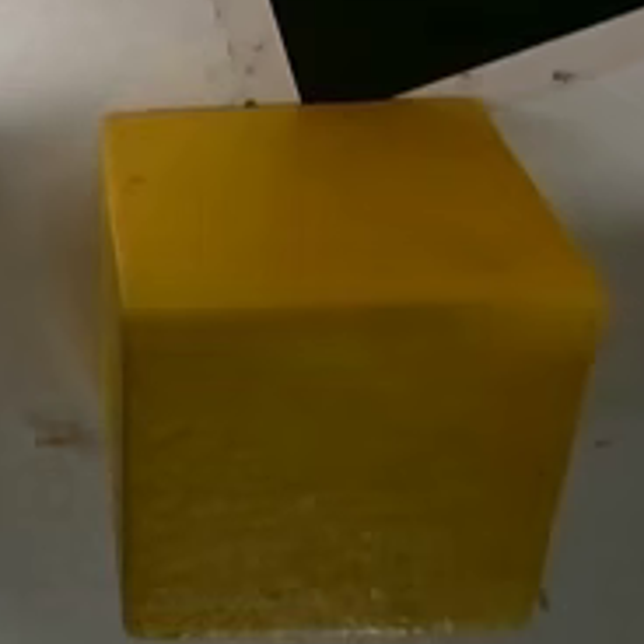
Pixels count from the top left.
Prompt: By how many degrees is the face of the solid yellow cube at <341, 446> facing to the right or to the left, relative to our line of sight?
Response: right by 12 degrees

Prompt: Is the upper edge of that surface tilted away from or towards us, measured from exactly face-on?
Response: towards

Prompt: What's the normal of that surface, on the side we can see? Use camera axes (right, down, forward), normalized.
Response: [0.17, 0.41, -0.89]

